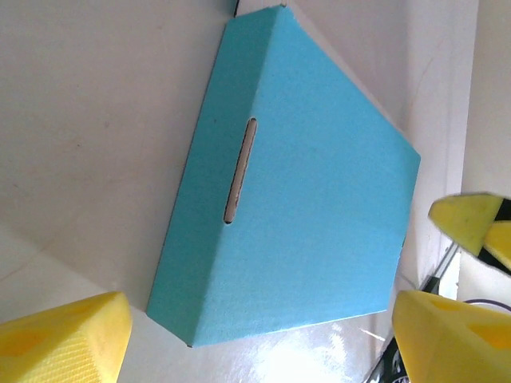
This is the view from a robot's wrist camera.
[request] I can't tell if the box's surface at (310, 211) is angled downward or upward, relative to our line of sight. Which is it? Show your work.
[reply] Normal (right, down, forward): [0.71, 0.13, -0.69]
Result: down
